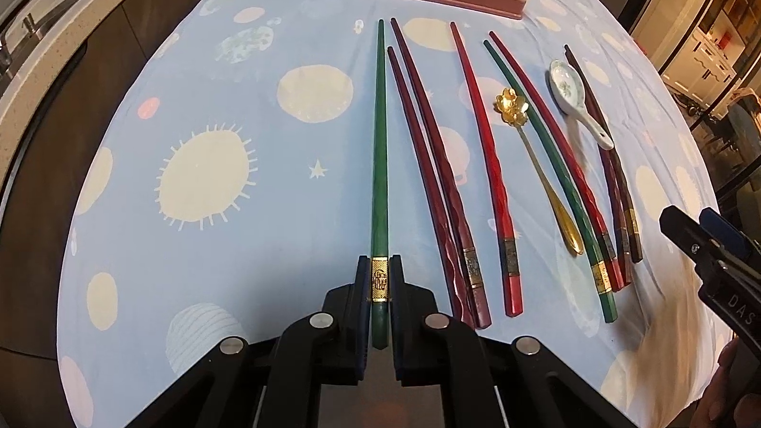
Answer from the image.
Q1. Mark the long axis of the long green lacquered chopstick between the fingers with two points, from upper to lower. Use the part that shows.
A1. column 380, row 19 and column 380, row 349

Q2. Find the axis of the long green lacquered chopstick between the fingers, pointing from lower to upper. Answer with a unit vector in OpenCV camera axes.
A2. x=0.00, y=-0.91, z=0.41

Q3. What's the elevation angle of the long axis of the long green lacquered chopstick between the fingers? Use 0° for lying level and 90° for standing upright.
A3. 2 degrees

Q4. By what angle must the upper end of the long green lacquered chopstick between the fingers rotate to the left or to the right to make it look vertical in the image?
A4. 0 degrees

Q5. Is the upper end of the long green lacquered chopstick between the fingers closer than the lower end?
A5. No

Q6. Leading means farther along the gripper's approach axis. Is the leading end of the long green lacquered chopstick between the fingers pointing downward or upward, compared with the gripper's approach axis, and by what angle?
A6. 45 degrees upward

